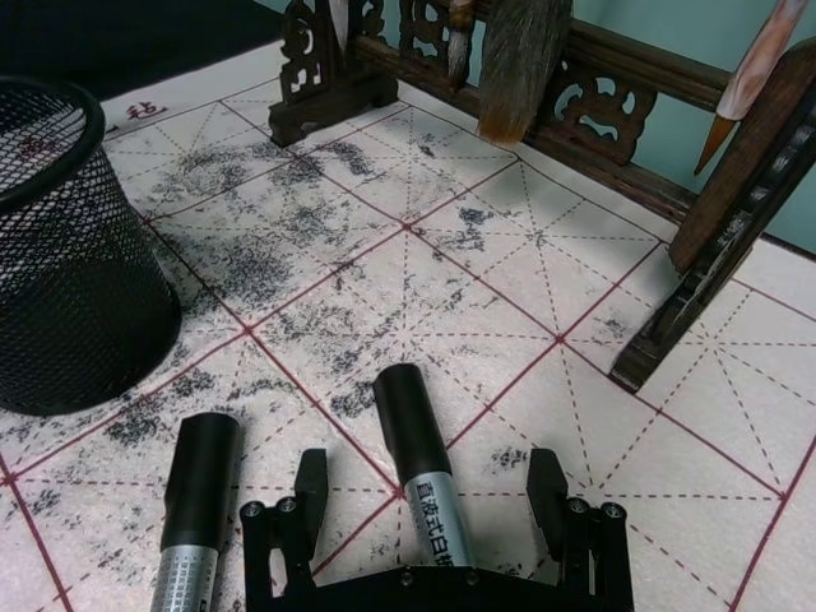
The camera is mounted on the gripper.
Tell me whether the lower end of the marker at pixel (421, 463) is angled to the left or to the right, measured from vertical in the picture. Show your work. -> Ends: lower (454, 571); upper (391, 366)
Result: right
